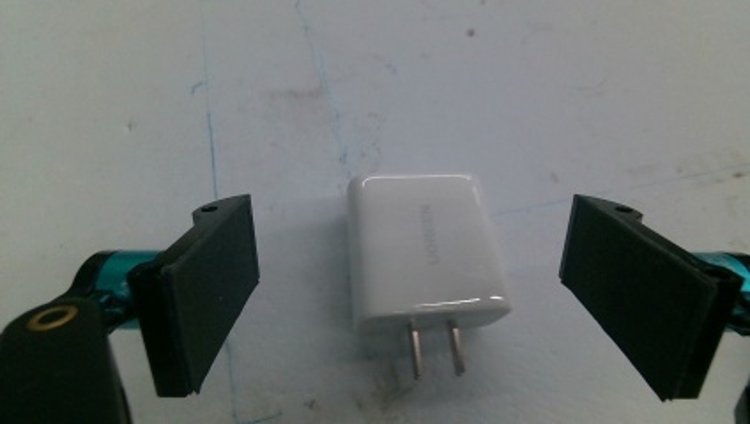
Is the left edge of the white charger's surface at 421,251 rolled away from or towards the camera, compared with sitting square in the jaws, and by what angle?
towards the camera by 5 deg
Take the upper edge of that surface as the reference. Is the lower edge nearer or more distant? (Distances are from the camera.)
nearer
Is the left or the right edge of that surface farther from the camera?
the right edge
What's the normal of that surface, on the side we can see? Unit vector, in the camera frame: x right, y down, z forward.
[0.09, -0.49, -0.87]
